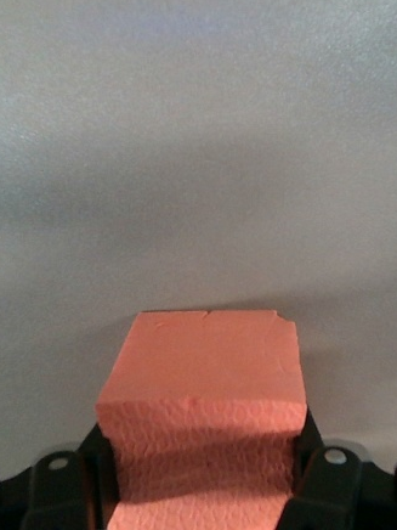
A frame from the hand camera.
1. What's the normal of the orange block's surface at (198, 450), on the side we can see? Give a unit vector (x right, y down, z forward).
[-0.08, 0.26, -0.96]
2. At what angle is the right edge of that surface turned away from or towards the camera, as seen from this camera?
5° towards the camera.
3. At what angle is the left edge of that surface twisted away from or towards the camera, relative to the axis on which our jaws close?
0°.
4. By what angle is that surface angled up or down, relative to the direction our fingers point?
6° down.
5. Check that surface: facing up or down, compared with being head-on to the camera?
Down.
